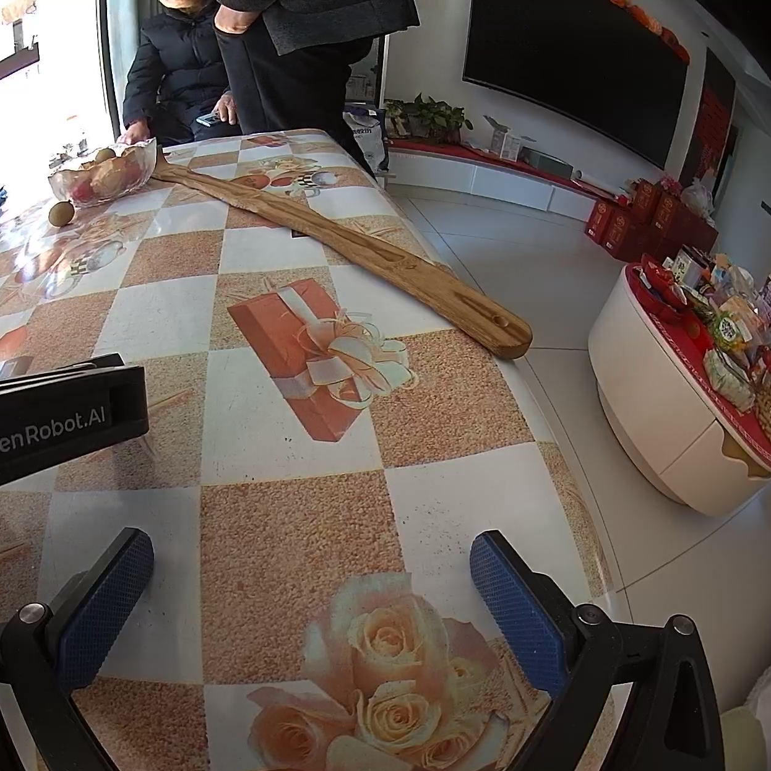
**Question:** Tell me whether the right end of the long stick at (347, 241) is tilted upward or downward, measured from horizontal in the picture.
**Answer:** Down.

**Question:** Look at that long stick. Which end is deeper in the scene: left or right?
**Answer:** Left.

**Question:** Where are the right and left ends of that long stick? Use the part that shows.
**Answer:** (527, 349) and (152, 167)

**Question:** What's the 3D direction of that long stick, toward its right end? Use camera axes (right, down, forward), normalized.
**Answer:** [0.72, 0.57, -0.39]

